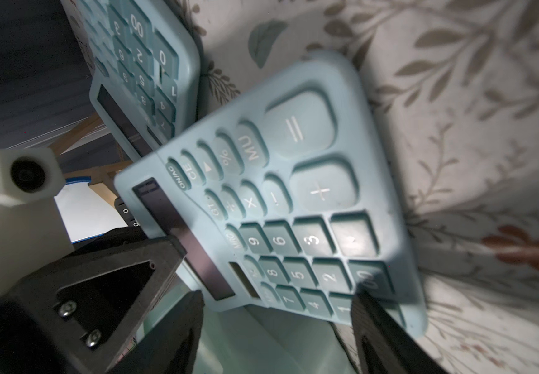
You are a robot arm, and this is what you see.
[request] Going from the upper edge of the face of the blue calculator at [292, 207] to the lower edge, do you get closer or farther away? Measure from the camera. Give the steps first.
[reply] Normal (right, down, forward): [-0.50, 0.52, -0.70]
Result: Farther away
